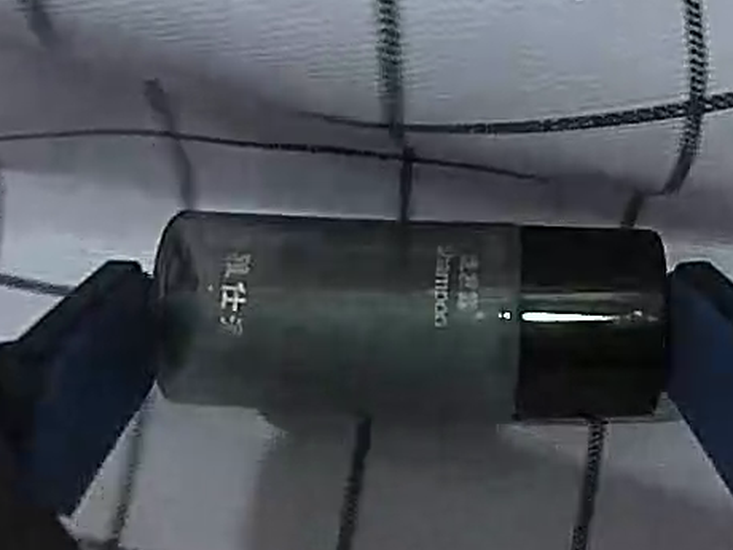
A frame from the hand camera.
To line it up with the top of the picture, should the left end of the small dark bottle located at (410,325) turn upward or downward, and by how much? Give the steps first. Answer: Ends: left (152,312); right (668,328)
Result: Turn it down by 2°.
